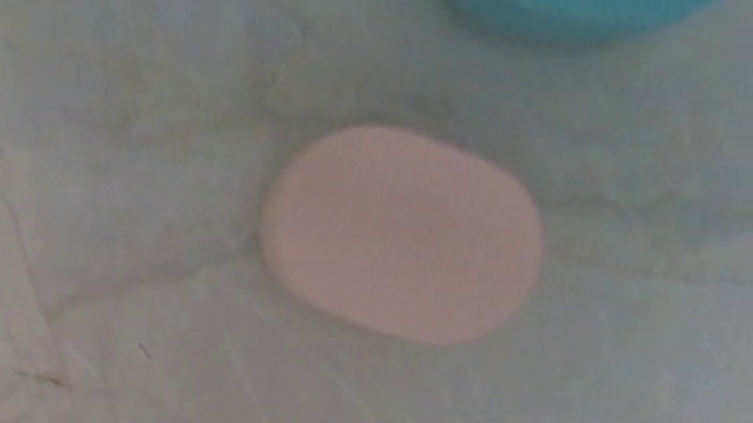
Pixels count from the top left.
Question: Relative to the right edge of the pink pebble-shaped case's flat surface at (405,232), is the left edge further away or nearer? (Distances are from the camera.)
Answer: Nearer

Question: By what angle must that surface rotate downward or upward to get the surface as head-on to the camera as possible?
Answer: Turn it up by 2 degrees

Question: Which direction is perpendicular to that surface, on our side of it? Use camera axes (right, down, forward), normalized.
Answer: (0.28, 0.00, -0.96)

